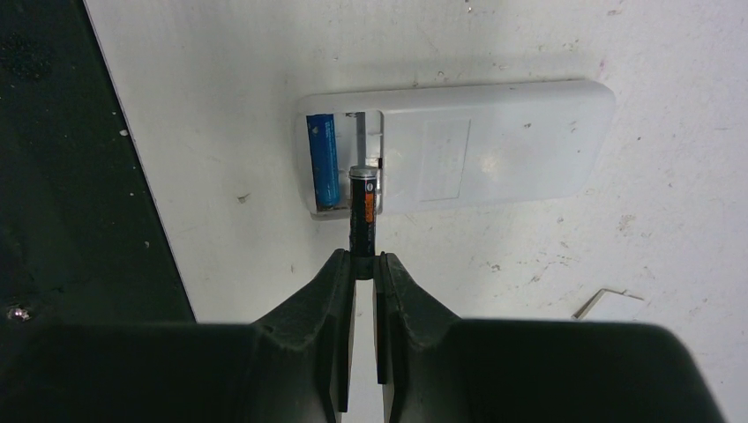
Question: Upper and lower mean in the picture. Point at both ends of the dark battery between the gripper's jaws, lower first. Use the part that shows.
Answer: (x=362, y=257) and (x=364, y=166)

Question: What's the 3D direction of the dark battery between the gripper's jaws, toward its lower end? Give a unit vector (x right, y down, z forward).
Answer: (-0.04, 0.94, 0.34)

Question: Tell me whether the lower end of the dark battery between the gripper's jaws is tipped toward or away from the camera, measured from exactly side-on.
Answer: away

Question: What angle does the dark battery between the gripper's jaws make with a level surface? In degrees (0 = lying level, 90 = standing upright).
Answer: 17°

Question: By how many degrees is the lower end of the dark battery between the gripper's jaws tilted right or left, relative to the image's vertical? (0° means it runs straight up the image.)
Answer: 2° left

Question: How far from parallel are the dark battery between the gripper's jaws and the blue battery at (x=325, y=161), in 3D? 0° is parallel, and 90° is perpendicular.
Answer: 19°

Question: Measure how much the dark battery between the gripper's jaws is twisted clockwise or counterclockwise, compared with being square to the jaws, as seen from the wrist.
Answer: 2° clockwise

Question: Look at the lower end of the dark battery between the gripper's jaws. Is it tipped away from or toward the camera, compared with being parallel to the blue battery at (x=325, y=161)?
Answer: toward

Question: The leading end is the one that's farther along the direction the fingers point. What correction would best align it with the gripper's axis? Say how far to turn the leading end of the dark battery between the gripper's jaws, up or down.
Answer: turn it 60° down

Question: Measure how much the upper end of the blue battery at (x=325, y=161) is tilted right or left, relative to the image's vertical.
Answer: 6° left

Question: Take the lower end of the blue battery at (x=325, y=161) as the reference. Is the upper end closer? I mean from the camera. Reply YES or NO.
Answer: YES

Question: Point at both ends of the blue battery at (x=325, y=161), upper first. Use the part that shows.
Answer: (x=320, y=115) and (x=329, y=206)

